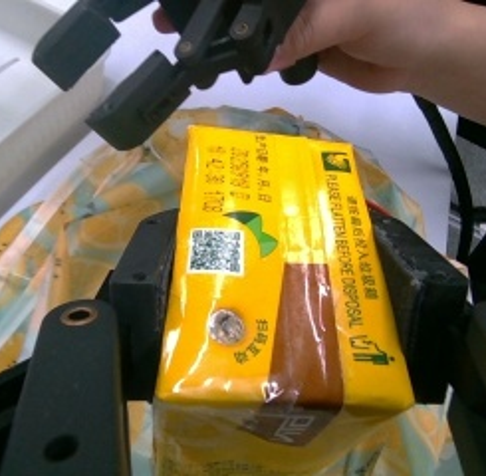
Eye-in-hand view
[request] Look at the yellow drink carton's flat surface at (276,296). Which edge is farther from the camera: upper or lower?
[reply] upper
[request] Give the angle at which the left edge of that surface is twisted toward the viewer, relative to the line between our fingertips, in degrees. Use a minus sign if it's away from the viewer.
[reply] 6
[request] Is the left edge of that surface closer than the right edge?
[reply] yes
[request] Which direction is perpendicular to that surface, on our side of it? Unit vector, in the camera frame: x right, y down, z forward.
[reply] x=0.15, y=-0.58, z=-0.80
